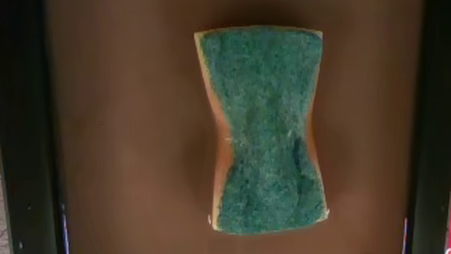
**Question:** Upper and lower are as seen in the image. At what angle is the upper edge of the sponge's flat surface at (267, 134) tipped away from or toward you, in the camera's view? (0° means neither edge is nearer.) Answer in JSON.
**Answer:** {"direction": "toward", "degrees": 5}

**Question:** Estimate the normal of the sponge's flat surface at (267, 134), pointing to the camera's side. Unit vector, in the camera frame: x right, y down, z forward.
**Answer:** [-0.01, 0.07, -1.00]

